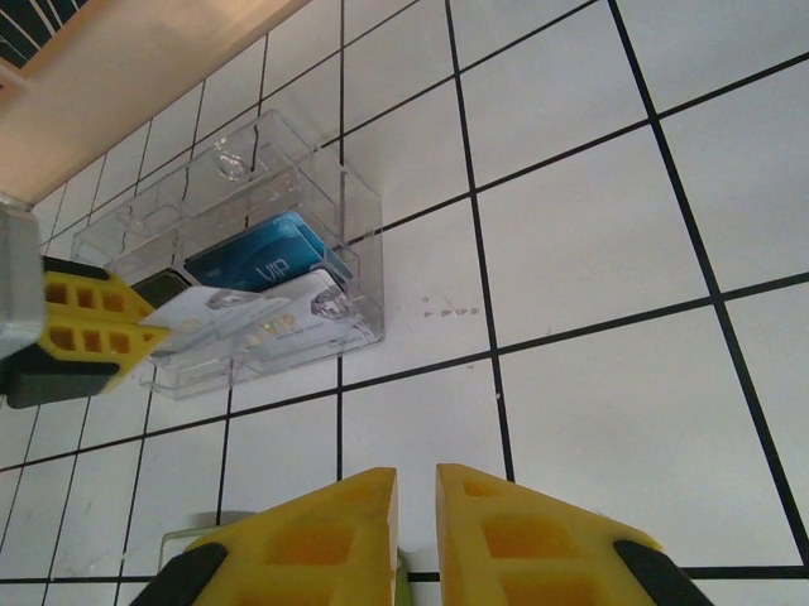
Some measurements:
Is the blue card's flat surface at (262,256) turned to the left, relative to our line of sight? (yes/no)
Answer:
yes
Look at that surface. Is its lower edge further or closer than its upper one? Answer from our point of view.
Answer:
further
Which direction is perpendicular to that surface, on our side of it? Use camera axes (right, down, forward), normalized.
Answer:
x=-0.19, y=0.65, z=-0.74
